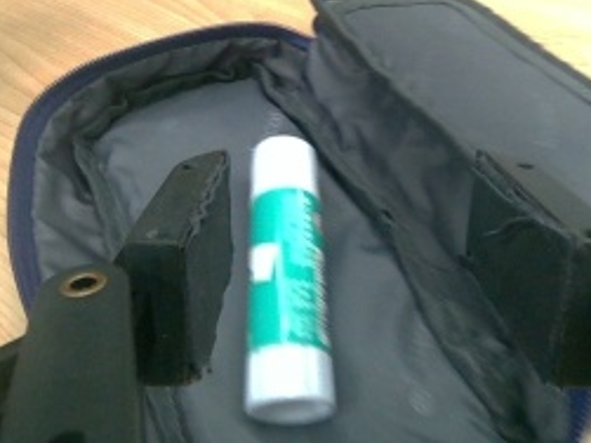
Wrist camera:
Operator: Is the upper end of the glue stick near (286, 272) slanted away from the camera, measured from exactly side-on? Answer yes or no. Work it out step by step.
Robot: Ends: upper (285, 137); lower (287, 423)
Axis, lower to upper (right, down, forward): x=-0.02, y=-0.83, z=0.56
Result: Yes
